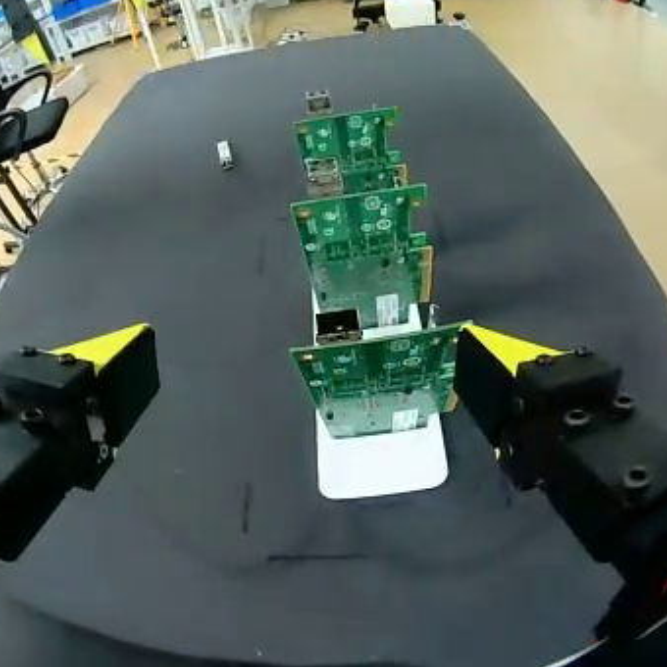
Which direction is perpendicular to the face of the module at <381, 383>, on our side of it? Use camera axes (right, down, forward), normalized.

x=0.03, y=0.87, z=-0.49

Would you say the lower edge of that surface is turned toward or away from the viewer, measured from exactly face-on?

away from the viewer

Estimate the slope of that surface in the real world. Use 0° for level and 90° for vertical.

89°

